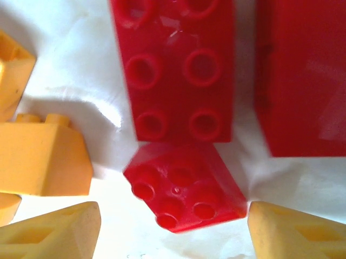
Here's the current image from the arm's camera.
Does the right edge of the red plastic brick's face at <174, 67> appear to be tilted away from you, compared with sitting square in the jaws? No.
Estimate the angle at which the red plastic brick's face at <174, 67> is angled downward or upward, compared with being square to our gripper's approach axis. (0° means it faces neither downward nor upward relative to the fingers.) 2 degrees down.
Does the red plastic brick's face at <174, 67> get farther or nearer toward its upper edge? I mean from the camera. Nearer.
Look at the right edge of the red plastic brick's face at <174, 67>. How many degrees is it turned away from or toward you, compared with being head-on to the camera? 12 degrees toward.
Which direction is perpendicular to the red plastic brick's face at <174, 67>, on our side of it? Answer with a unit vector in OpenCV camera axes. [-0.21, 0.45, -0.87]
